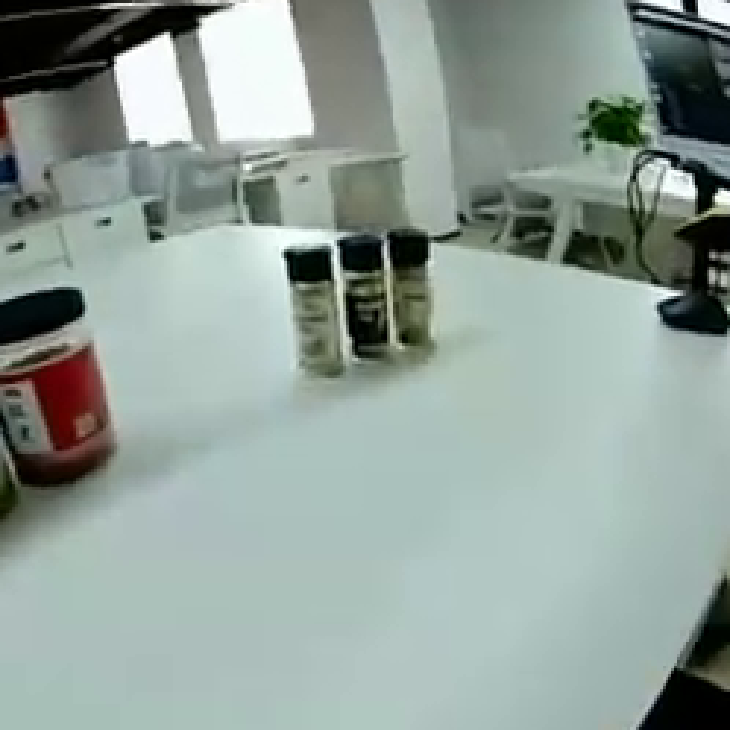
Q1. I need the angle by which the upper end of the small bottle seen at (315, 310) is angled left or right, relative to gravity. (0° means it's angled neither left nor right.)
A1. 0°.

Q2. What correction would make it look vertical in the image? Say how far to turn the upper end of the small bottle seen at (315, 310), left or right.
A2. Turn it right by 7°.

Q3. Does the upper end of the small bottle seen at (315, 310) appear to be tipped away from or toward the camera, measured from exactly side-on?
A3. Toward the camera.

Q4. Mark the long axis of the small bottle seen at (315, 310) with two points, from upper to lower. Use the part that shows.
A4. (307, 246) and (322, 375)

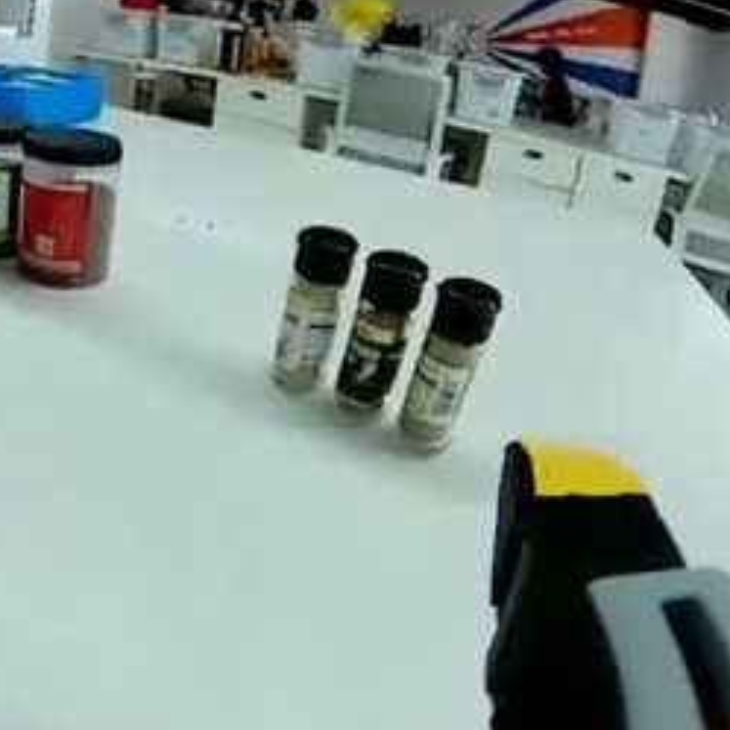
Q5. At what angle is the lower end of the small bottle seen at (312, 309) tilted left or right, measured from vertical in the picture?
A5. Left by 14°.

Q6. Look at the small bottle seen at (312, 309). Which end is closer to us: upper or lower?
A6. The upper end.

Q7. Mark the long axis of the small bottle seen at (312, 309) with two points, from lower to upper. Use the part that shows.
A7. (291, 391) and (331, 226)

